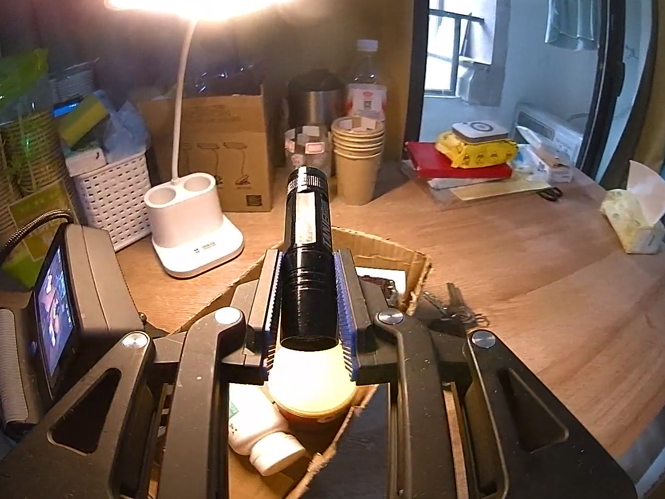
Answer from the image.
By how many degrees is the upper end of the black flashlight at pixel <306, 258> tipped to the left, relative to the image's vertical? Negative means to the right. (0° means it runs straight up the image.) -1
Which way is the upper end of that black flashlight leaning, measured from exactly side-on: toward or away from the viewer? away
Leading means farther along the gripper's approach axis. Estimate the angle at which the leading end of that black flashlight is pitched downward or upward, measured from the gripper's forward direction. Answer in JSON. {"direction": "up", "degrees": 28}
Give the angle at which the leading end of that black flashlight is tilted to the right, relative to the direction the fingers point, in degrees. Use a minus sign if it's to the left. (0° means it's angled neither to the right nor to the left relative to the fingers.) 1
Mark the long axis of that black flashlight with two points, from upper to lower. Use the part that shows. <307, 166> and <304, 350>
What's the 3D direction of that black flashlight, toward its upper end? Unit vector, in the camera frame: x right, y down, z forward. (-0.04, -0.83, 0.56)
